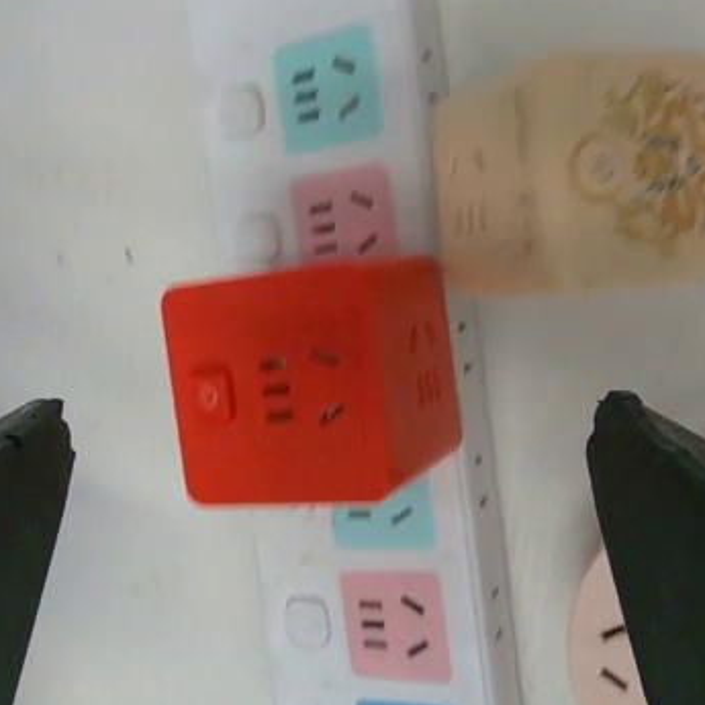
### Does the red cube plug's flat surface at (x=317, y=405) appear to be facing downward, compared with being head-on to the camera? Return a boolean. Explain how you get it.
Normal (right, down, forward): [-0.40, 0.12, -0.91]
Result: true

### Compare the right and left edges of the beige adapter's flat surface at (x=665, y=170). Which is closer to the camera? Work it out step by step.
Normal (right, down, forward): [0.36, 0.04, -0.93]
Result: left

